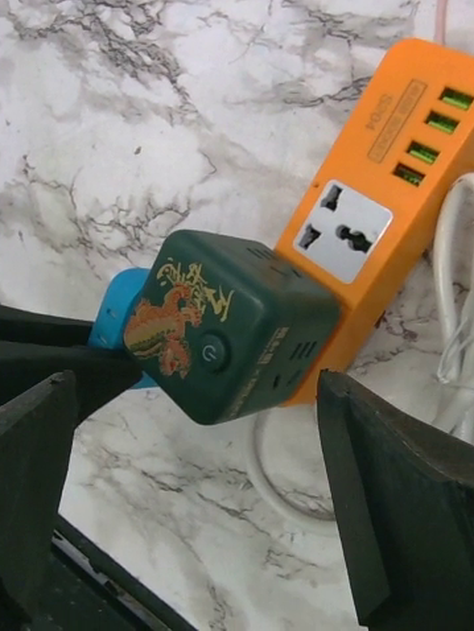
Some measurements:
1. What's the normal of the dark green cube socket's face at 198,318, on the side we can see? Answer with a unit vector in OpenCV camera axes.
x=-0.55, y=0.01, z=-0.83
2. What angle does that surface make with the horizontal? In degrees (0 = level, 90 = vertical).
5 deg
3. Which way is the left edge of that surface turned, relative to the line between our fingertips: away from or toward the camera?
Away
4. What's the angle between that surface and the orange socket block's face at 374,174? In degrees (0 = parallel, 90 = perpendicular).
4 deg
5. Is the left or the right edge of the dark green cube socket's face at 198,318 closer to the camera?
Right
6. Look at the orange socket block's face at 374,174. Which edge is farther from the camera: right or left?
Left
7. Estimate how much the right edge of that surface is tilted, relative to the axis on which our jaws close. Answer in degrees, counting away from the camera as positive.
-32
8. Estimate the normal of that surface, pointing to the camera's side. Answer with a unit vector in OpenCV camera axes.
x=-0.51, y=-0.04, z=-0.86
